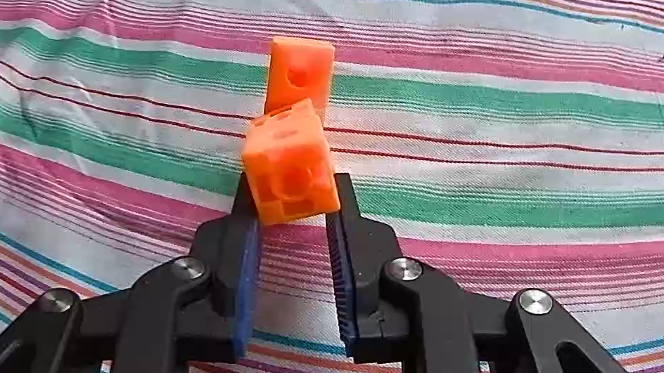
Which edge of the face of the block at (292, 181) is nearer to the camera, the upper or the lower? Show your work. Normal (right, down, forward): [0.06, 0.26, -0.97]
Result: the upper edge
